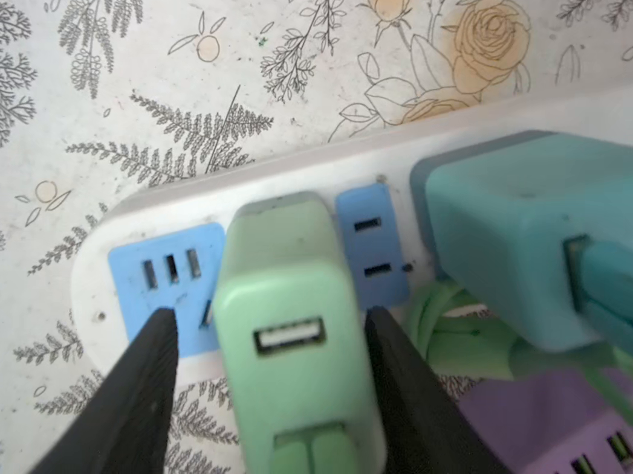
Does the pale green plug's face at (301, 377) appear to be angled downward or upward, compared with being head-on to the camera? down
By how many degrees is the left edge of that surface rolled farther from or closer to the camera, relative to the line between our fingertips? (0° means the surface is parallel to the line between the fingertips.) 0 degrees
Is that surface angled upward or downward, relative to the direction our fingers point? up
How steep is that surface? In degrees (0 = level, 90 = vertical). 3 degrees
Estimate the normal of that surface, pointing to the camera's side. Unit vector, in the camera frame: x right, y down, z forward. x=0.12, y=0.30, z=-0.95
